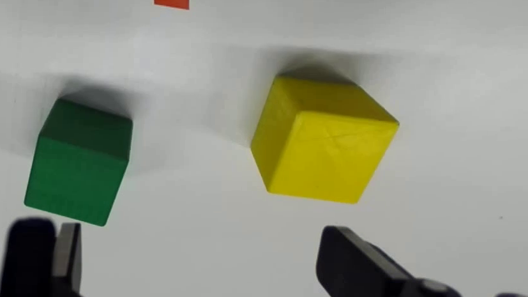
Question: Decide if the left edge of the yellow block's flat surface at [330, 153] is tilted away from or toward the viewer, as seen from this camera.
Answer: Toward the viewer.

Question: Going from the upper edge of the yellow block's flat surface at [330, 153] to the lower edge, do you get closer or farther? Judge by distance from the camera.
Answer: Farther.

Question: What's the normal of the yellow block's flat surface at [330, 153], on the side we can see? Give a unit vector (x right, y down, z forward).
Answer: [0.21, 0.48, -0.85]

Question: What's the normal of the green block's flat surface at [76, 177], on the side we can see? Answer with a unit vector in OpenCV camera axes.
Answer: [0.20, 0.48, -0.86]

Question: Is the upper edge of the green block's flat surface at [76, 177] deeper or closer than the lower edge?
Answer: Closer.

